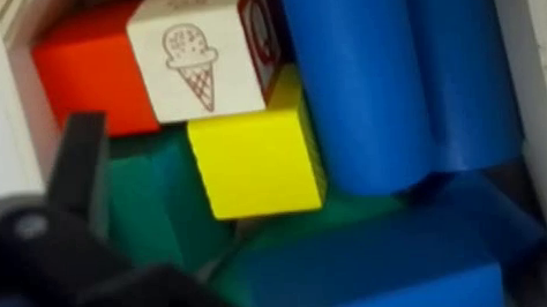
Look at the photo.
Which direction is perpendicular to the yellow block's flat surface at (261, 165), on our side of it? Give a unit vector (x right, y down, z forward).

(-0.16, 0.43, -0.89)

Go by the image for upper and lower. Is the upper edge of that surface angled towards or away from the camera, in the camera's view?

Towards the camera

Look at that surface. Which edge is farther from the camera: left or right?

The left edge

